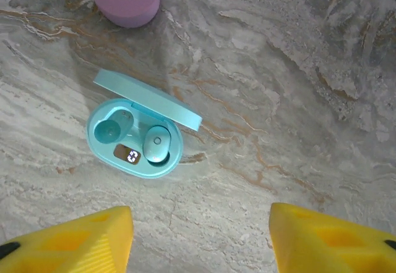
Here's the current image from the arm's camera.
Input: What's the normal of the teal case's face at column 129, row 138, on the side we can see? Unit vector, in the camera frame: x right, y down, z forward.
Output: (0.10, 0.07, -0.99)
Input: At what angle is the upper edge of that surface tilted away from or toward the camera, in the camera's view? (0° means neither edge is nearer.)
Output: Toward by 4 degrees.
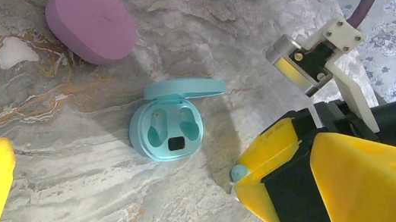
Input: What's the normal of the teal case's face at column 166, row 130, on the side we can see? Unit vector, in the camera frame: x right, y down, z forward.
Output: (0.69, -0.11, -0.71)
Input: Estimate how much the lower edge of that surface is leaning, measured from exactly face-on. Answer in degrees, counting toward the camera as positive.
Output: 4
